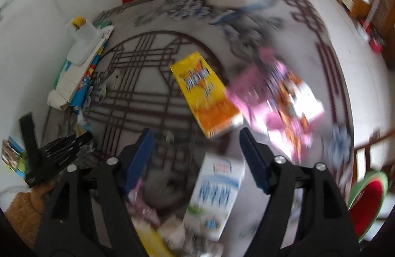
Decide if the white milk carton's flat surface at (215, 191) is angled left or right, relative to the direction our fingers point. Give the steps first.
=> Normal (right, down, forward): [-0.22, -0.22, -0.95]
Fingers: [-0.01, -0.48, 0.88]
Result: Left.
